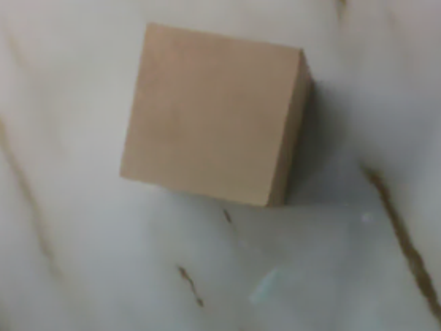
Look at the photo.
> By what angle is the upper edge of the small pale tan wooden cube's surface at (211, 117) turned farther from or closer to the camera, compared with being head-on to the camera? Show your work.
Normal (right, down, forward): (-0.16, -0.05, -0.99)
Result: farther by 7 degrees
